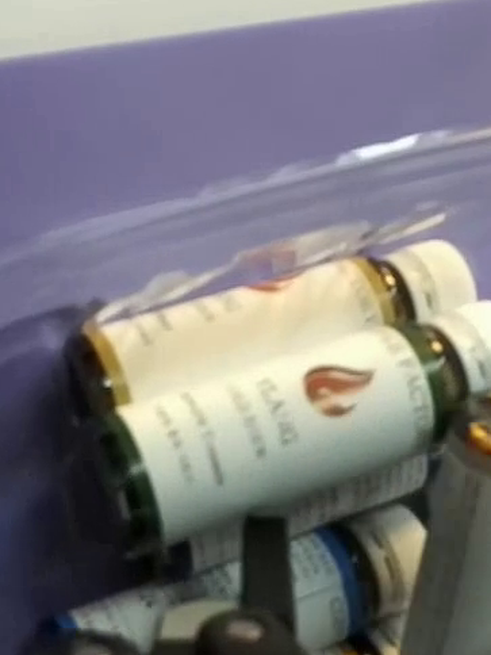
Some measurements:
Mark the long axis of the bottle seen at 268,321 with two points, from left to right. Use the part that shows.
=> 72,378 and 469,263
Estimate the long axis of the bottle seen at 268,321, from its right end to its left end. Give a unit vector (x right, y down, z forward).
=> [-0.90, 0.26, -0.36]
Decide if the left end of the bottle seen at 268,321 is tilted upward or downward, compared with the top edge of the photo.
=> Down.
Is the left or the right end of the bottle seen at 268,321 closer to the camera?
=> Left.
